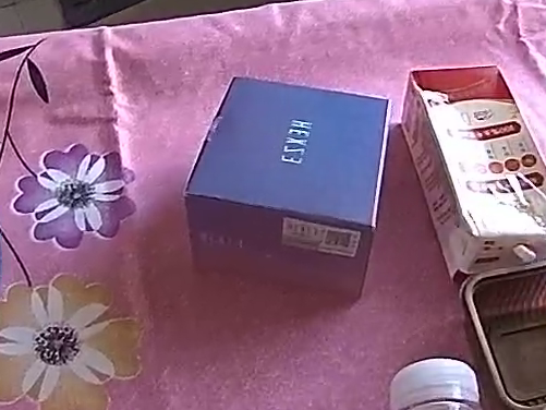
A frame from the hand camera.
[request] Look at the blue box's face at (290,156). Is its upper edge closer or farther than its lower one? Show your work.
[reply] Normal (right, down, forward): (0.01, -0.63, -0.77)
Result: Farther.
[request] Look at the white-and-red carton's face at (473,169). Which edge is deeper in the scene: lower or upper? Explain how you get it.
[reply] Normal (right, down, forward): (0.02, -0.61, -0.79)
Result: Upper.
